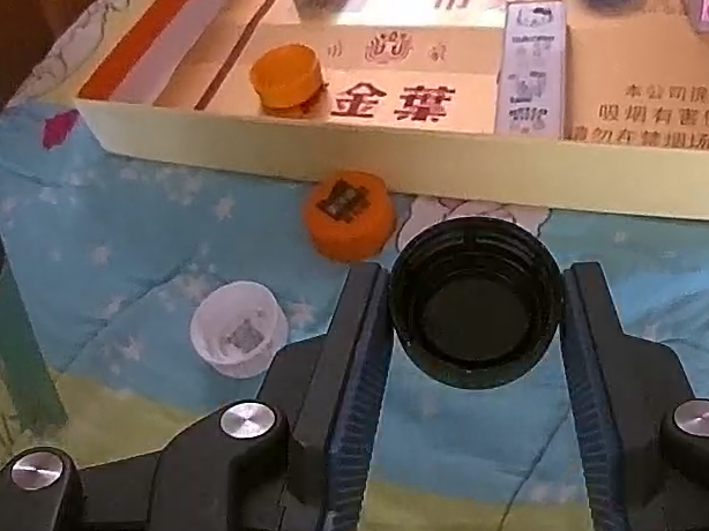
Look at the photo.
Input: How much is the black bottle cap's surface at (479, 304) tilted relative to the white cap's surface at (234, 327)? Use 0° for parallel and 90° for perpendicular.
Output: 32 deg
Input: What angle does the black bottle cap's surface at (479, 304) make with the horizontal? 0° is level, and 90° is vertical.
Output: 33 deg
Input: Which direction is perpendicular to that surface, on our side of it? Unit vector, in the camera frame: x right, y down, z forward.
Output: x=-0.27, y=-0.02, z=-0.96
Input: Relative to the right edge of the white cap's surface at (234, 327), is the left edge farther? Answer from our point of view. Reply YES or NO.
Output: YES
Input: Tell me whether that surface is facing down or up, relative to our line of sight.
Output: Up
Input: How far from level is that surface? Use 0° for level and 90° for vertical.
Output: 4 deg
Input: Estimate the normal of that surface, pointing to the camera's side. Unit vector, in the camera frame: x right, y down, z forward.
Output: x=-0.33, y=-0.53, z=-0.78
